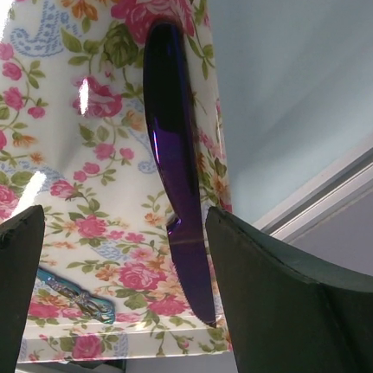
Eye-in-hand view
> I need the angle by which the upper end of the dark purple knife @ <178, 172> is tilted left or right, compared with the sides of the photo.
8 deg left.
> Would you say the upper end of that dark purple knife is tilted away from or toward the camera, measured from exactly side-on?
Toward.
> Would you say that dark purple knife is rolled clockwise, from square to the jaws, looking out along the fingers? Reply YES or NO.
NO
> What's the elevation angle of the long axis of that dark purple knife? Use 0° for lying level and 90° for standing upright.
1 deg.
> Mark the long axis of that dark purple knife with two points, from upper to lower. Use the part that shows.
<155, 20> and <201, 327>
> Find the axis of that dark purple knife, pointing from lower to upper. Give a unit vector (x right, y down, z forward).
[-0.09, -0.73, -0.67]
